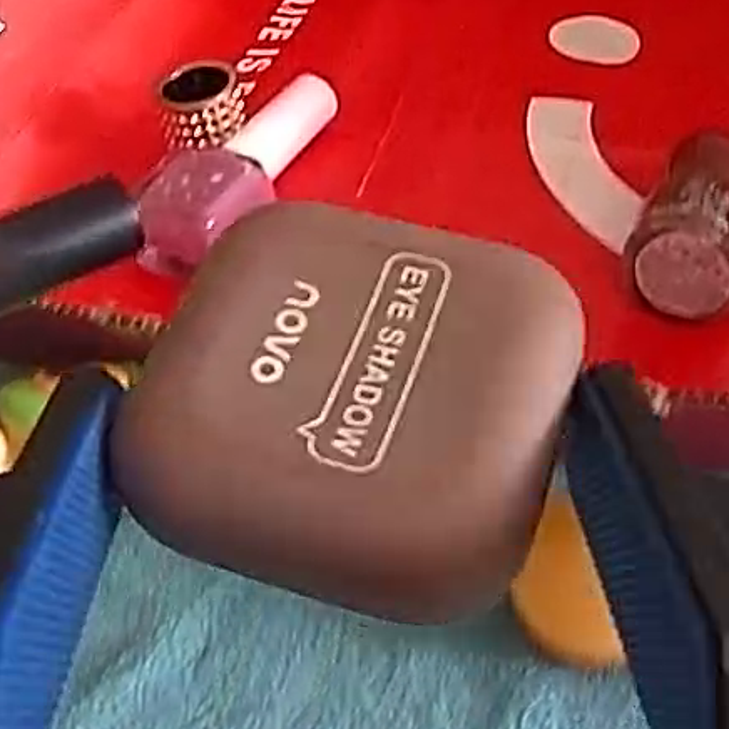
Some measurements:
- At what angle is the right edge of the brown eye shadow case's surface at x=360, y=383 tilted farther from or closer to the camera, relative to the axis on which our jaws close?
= 2° closer to the camera
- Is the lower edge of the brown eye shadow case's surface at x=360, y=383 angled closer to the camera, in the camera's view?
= yep
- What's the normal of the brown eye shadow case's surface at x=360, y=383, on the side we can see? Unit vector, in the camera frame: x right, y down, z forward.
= (-0.02, -0.54, -0.84)
